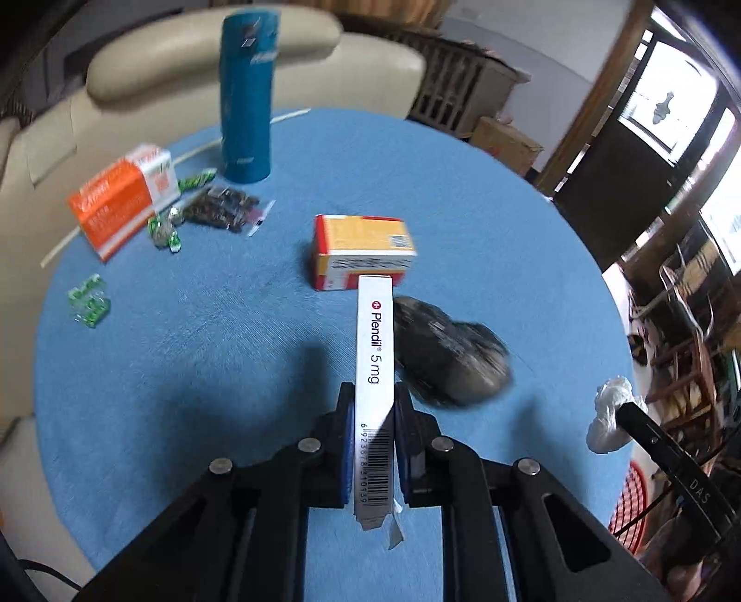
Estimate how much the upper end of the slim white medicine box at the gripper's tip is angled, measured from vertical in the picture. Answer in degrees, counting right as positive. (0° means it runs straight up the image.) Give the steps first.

Ends: upper (372, 274); lower (373, 530)
Result: 0

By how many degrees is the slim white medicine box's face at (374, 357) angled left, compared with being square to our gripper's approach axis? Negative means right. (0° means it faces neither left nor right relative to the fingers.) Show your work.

Normal (right, down, forward): x=0.13, y=-0.40, z=-0.91
Fingers: x=-0.01, y=-0.21, z=0.98
Result: -8

